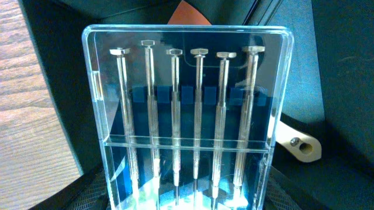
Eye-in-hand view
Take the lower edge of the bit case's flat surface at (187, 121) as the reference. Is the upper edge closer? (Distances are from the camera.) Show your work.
Normal (right, down, forward): (-0.05, 0.25, -0.97)
Result: yes
